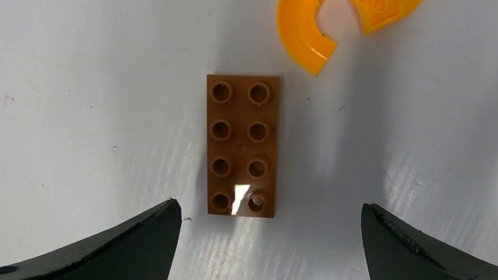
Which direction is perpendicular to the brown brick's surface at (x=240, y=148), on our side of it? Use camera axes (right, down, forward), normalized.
x=-0.17, y=0.09, z=-0.98
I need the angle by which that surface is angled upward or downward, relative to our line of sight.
6 degrees downward
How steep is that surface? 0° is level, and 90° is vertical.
2 degrees
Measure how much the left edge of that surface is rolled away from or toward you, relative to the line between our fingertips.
4 degrees away from me
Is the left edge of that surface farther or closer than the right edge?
farther
